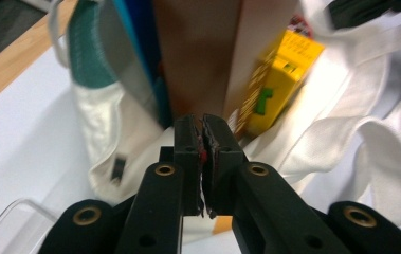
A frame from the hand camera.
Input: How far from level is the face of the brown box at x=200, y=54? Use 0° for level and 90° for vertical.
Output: 88 deg
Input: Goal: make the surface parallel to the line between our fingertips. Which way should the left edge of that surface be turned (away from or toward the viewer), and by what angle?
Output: turn it toward the viewer by 39 deg
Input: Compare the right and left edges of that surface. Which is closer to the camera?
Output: right
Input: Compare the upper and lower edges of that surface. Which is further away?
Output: lower
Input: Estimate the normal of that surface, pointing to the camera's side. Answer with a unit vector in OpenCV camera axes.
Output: x=-0.59, y=0.68, z=-0.43
